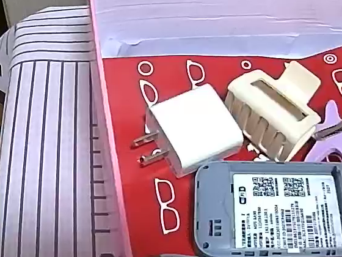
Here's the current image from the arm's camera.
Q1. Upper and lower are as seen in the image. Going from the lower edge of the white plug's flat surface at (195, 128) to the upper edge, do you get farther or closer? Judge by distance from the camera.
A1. Farther

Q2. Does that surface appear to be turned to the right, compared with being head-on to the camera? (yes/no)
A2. Yes

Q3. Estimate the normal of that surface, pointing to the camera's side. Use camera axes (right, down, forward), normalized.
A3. [0.10, -0.48, -0.87]

